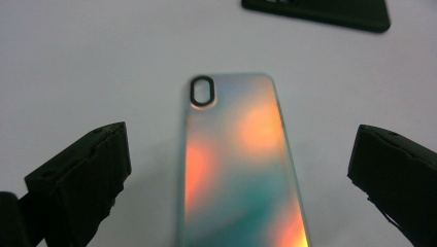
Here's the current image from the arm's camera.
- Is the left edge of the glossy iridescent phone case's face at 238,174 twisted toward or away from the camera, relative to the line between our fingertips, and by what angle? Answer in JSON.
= {"direction": "toward", "degrees": 1}
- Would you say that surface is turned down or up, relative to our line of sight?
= up
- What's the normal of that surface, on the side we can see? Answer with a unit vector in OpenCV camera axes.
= (0.02, -0.52, -0.86)
